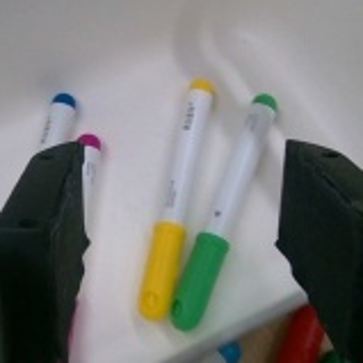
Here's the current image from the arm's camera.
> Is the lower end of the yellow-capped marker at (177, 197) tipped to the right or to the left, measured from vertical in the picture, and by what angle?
12 degrees left.
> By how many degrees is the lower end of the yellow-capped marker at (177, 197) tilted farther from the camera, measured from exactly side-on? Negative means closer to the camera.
-20
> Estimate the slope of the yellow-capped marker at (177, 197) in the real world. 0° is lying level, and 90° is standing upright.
1 degree.
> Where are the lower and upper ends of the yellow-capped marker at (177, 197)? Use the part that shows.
(151, 319) and (202, 80)
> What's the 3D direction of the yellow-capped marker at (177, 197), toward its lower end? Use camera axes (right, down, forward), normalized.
(-0.20, 0.91, -0.36)
